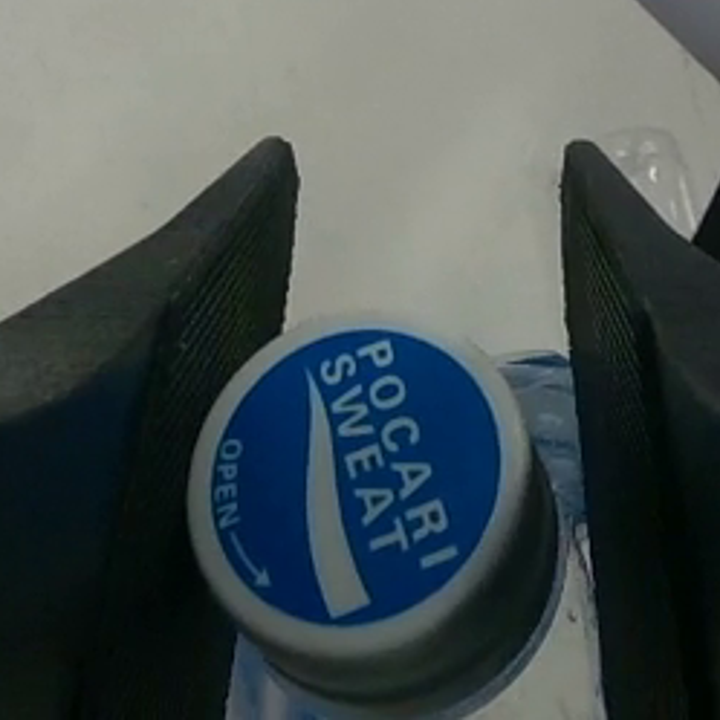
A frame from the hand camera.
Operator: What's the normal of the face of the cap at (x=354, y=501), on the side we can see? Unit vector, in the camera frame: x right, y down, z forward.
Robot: [-0.14, -0.38, -0.92]
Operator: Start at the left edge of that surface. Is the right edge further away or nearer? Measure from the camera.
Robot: nearer
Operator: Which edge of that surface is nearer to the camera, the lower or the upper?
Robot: the lower edge
